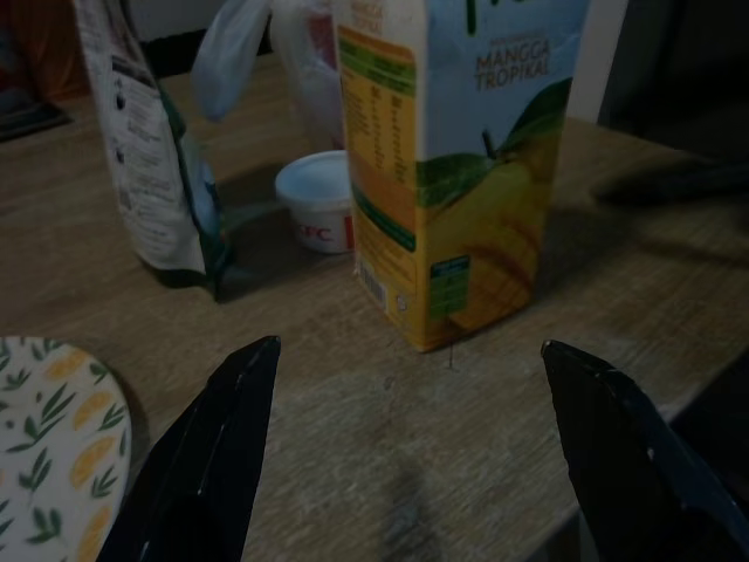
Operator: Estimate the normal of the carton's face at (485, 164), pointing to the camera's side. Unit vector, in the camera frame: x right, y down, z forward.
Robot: x=0.40, y=0.54, z=-0.74
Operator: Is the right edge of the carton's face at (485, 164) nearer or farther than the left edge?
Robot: Farther.
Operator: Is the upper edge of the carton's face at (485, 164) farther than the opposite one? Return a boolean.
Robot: False
